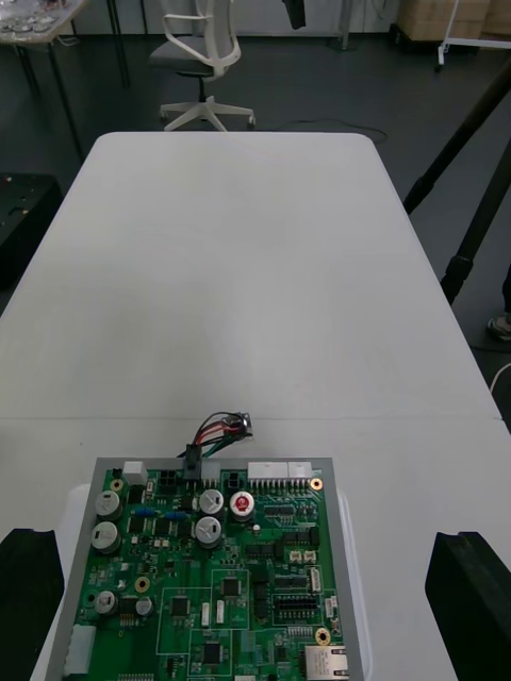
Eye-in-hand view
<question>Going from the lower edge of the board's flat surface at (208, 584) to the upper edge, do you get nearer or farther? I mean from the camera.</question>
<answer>farther</answer>
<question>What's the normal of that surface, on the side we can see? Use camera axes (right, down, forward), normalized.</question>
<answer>x=0.01, y=-0.64, z=-0.77</answer>
